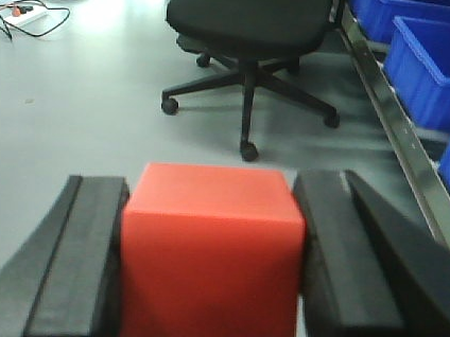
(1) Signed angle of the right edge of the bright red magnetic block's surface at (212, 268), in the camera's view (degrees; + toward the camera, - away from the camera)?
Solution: -1
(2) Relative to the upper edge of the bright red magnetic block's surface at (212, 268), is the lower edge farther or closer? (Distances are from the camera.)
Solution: farther
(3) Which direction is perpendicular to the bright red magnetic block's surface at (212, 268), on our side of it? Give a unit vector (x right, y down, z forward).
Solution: x=0.04, y=0.39, z=-0.92
